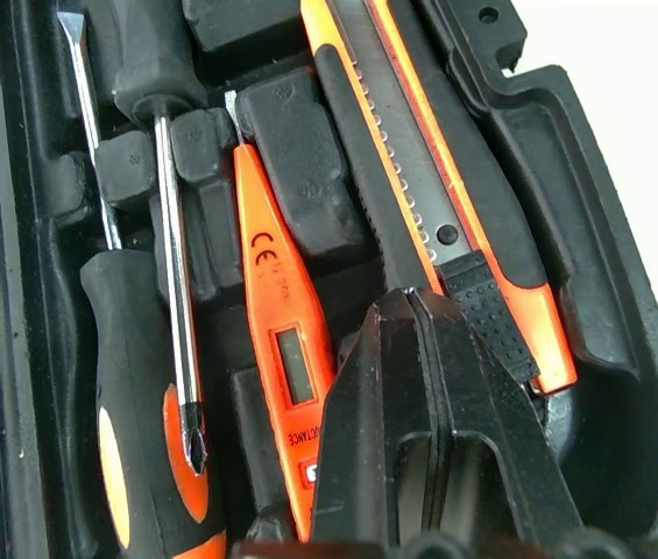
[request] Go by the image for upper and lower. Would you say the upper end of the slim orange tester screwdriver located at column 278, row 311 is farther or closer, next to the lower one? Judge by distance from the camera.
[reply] farther
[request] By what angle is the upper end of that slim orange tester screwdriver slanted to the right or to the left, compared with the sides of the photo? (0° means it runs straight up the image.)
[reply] 11 degrees to the left
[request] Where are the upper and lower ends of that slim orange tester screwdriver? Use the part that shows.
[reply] column 238, row 91 and column 321, row 536
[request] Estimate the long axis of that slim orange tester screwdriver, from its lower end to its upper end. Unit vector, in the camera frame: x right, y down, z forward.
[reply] x=-0.20, y=-0.94, z=0.29
